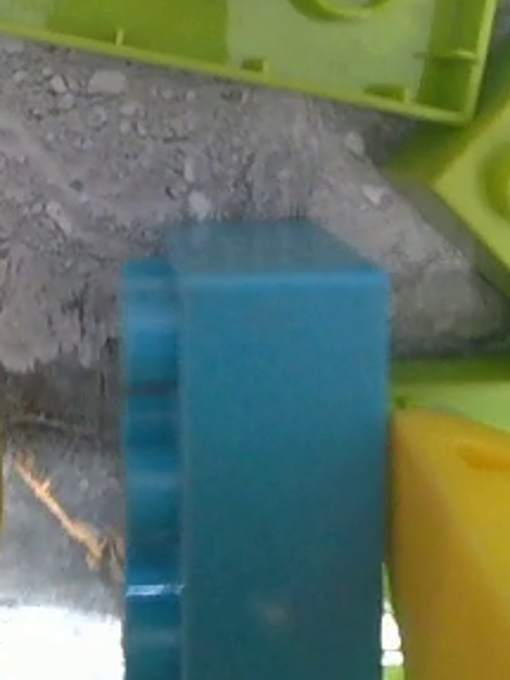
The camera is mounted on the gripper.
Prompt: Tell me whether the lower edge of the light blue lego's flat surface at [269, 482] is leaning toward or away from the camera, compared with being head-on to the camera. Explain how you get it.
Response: Normal (right, down, forward): [0.12, 0.26, -0.96]
Result: away

